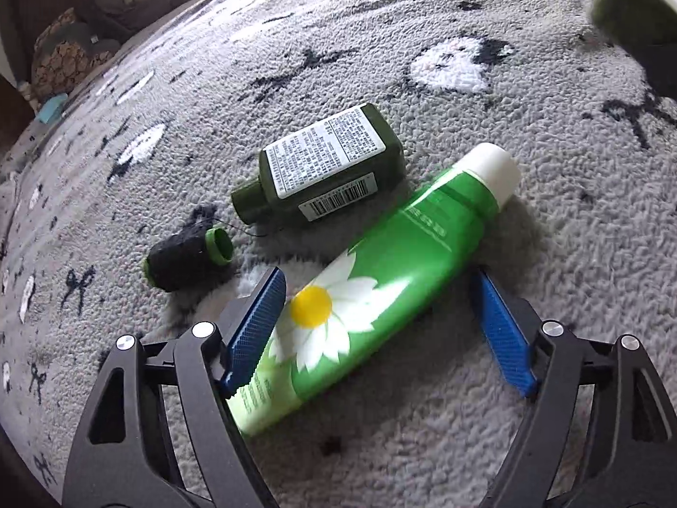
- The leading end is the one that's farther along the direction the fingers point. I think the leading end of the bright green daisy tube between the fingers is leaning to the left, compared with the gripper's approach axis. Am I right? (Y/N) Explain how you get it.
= Ends: right (502,149); left (229,418)
Axis, left to right (right, down, forward): (0.72, -0.69, 0.03)
Fingers: (0.12, -0.46, 0.88)
Result: N
